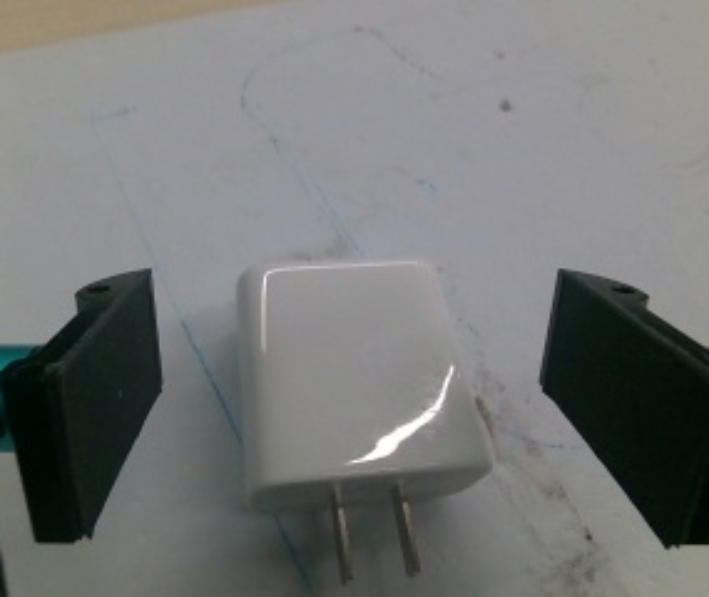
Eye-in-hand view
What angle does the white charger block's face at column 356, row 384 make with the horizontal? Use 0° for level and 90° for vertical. 1 degree
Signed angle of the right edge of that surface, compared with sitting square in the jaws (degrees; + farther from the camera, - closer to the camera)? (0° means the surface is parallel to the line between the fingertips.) 5
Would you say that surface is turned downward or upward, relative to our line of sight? up
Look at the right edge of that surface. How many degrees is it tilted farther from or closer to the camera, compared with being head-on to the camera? farther by 11 degrees
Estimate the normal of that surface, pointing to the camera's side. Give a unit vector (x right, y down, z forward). (0.17, -0.55, -0.82)
